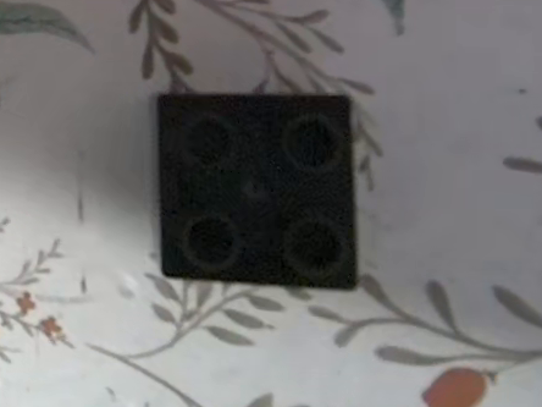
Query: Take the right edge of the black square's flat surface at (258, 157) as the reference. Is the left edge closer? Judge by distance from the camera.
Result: yes
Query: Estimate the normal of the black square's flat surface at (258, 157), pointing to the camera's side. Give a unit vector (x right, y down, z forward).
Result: x=0.19, y=0.02, z=-0.98
